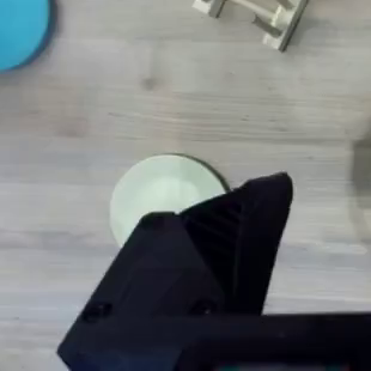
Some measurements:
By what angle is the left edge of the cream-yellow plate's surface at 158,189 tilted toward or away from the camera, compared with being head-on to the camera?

32° away

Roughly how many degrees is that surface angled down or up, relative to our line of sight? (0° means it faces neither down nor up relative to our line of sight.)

11° down

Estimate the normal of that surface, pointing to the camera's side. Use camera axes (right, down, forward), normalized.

(-0.48, 0.16, -0.86)

